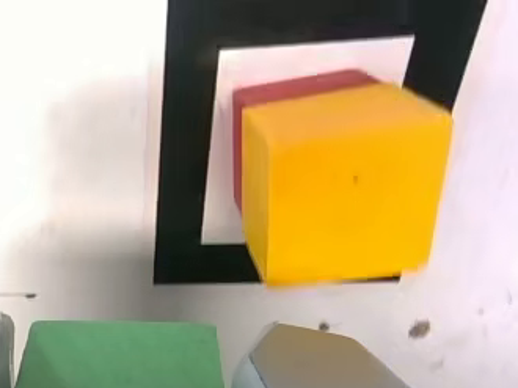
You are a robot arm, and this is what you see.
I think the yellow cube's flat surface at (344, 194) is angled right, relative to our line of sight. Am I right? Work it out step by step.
Normal (right, down, forward): [0.21, 0.36, -0.91]
Result: Yes.

